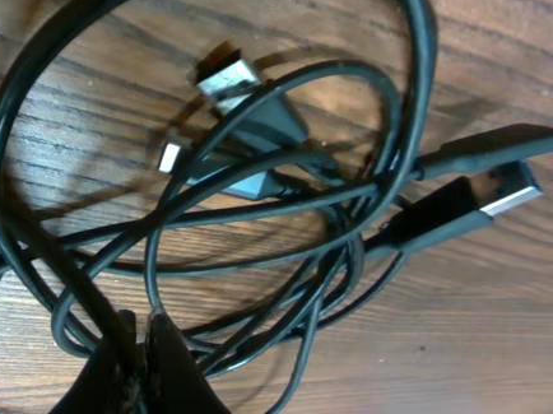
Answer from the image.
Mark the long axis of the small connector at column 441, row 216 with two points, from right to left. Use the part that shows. column 532, row 172 and column 366, row 252
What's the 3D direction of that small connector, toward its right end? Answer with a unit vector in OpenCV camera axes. (0.62, -0.48, -0.62)
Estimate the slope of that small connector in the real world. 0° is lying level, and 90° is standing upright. 16°
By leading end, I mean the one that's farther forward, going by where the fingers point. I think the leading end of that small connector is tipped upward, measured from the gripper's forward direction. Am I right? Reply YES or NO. NO
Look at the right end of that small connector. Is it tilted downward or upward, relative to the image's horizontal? up
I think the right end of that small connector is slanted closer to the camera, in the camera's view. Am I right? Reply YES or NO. YES
